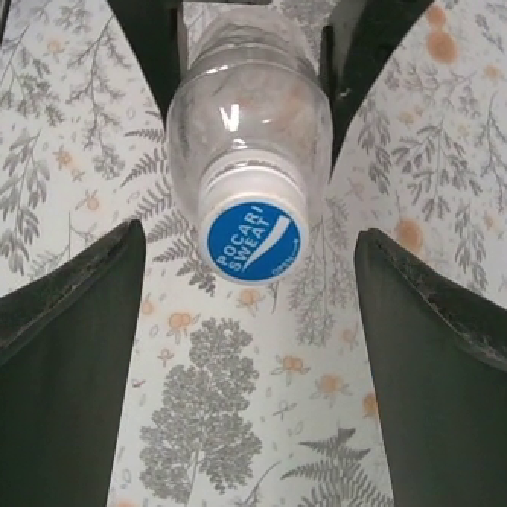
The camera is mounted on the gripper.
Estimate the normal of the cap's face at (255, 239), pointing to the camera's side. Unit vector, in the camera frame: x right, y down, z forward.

(0.08, 0.59, -0.80)

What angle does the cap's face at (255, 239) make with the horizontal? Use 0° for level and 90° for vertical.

50 degrees

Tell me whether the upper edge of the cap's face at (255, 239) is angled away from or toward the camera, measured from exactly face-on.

Toward

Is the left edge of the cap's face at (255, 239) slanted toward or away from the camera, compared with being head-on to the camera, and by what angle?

Toward by 5 degrees

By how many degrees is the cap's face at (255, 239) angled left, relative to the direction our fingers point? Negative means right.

-5

